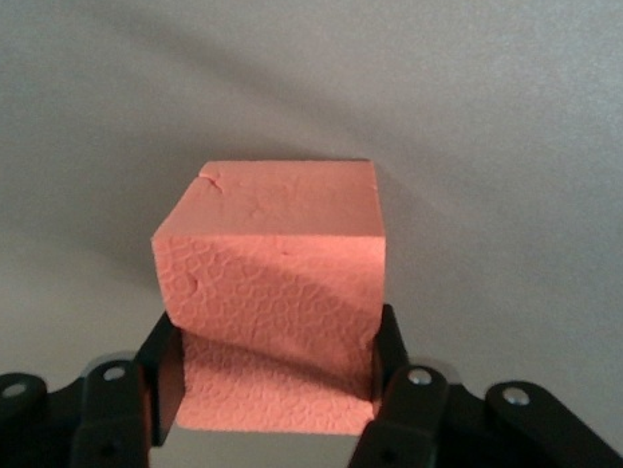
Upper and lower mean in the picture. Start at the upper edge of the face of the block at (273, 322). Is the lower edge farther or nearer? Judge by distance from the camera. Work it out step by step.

Normal (right, down, forward): [-0.03, 0.47, -0.88]
Result: Farther.

